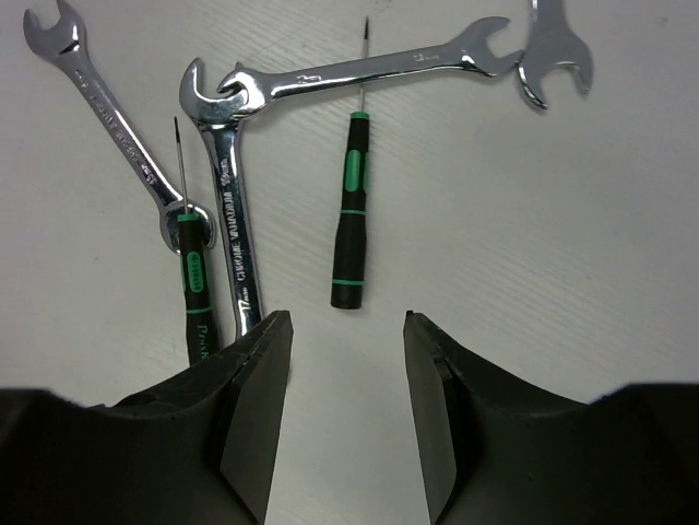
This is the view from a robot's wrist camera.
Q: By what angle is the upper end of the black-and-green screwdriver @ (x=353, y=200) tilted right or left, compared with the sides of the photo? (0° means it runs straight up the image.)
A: 4° right
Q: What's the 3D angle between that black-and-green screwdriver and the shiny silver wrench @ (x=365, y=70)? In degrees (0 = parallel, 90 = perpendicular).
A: 77°
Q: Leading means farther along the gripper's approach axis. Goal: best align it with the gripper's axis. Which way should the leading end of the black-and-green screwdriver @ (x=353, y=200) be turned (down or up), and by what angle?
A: turn it 42° down
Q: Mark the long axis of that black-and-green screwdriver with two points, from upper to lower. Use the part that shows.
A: (x=361, y=84) and (x=345, y=309)
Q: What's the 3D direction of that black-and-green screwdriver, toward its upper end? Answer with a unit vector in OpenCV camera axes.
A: [0.07, -1.00, -0.02]
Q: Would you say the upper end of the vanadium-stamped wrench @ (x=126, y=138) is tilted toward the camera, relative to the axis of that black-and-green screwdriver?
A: no
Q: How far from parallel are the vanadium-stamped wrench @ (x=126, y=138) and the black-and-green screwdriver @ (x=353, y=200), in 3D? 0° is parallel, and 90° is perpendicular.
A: 38°
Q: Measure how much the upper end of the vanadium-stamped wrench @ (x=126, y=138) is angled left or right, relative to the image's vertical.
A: 34° left
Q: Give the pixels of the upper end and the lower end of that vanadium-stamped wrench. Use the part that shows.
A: (x=37, y=6) and (x=194, y=241)
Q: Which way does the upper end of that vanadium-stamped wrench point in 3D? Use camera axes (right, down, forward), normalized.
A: [-0.55, -0.83, -0.03]
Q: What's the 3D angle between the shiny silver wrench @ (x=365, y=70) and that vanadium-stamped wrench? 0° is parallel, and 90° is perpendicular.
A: 66°
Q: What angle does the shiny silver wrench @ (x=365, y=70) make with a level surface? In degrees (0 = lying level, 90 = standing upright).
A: 2°
